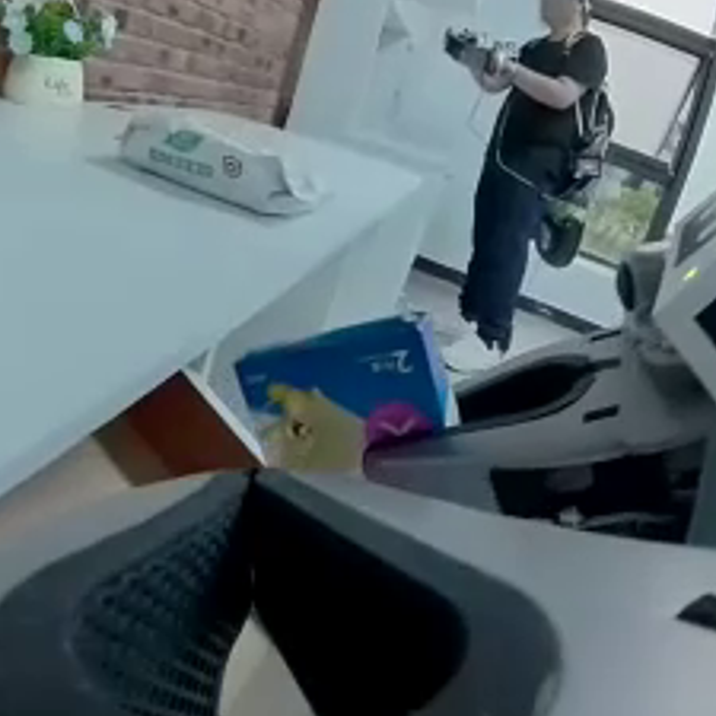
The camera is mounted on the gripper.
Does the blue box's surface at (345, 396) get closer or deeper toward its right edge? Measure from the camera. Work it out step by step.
Normal (right, down, forward): (-0.31, 0.32, -0.90)
Result: Closer

